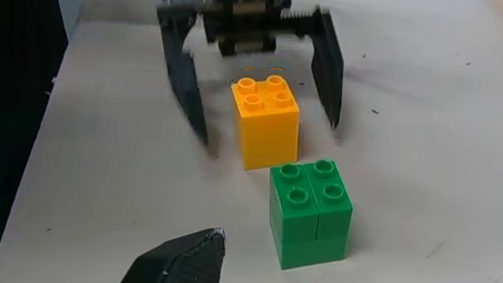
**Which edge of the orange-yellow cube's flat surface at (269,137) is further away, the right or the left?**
the right edge

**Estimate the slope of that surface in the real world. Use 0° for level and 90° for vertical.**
89 deg

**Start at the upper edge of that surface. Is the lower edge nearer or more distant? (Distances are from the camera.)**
more distant

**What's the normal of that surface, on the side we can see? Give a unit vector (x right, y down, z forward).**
(0.19, 0.61, -0.77)

